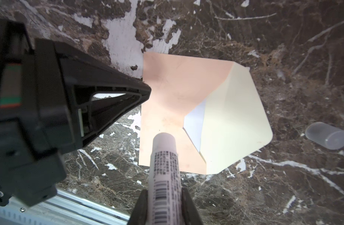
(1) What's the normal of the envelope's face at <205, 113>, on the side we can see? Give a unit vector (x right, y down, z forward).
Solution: [0.00, 0.31, -0.95]
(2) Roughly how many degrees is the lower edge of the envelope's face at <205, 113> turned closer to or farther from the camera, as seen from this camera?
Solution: Farther from the camera by 19 degrees
